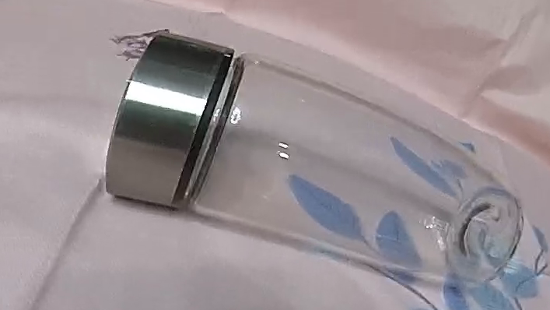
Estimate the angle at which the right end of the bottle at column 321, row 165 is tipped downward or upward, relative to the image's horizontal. Downward by 21°.
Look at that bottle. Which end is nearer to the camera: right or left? The left end.
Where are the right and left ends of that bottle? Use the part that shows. column 511, row 256 and column 119, row 105
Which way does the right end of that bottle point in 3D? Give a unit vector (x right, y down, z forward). [0.88, 0.33, 0.34]
